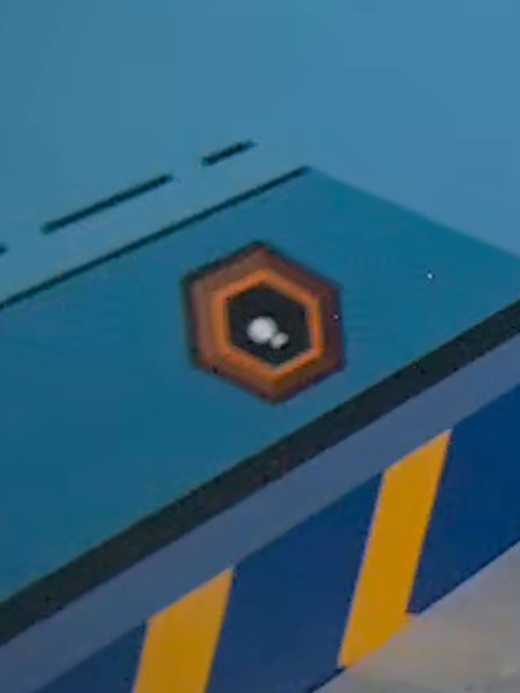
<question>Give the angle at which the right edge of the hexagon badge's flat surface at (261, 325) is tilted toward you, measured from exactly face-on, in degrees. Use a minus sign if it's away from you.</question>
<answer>-36</answer>
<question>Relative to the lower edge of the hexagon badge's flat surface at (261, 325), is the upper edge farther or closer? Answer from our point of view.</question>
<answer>Closer.</answer>
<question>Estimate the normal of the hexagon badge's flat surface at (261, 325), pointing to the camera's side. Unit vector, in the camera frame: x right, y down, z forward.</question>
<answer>x=0.58, y=0.24, z=-0.78</answer>
